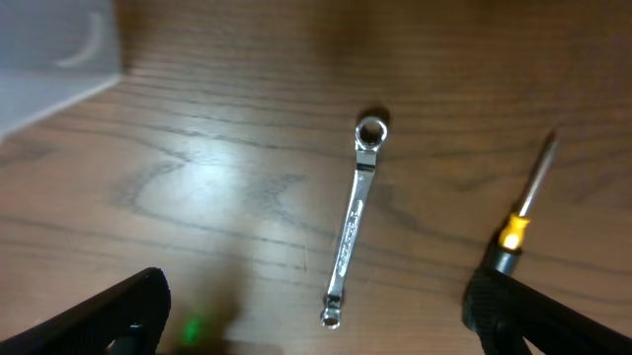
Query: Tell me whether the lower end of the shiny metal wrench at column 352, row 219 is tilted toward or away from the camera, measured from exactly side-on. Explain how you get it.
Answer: Ends: lower column 326, row 328; upper column 377, row 117
Axis, upper to lower (right, down, forward): x=-0.13, y=0.86, z=0.50
Result: away from the camera
